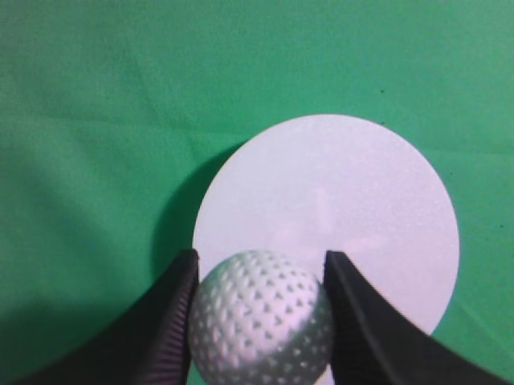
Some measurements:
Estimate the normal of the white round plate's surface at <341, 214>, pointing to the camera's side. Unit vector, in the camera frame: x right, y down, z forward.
x=0.04, y=0.00, z=-1.00

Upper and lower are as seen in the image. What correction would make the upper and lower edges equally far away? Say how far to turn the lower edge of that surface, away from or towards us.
Turn it towards us by 3 deg

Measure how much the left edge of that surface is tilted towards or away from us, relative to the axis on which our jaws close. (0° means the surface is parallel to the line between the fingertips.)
Towards by 2 deg

